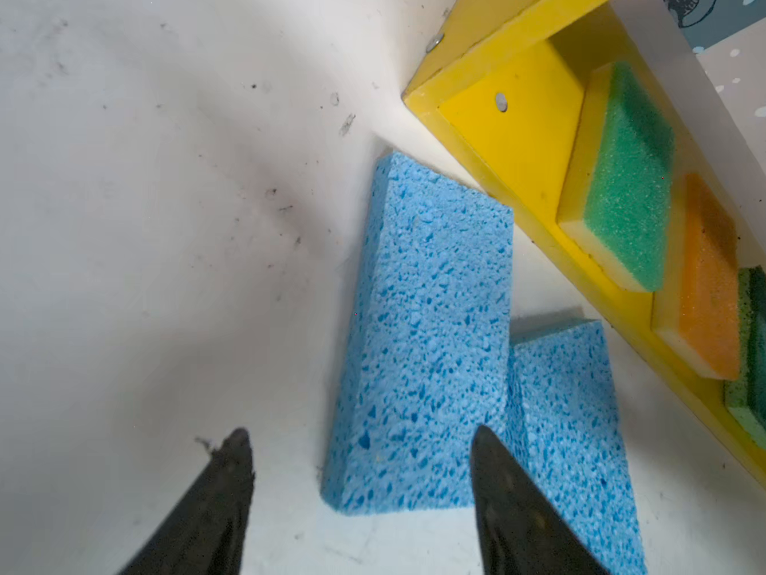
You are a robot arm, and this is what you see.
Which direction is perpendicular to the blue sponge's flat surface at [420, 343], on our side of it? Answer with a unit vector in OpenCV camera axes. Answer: [0.55, -0.06, -0.83]
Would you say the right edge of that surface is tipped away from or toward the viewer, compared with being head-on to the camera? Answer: Away
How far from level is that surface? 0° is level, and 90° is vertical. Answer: 2°
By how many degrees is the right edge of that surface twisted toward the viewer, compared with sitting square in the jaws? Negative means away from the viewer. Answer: -29
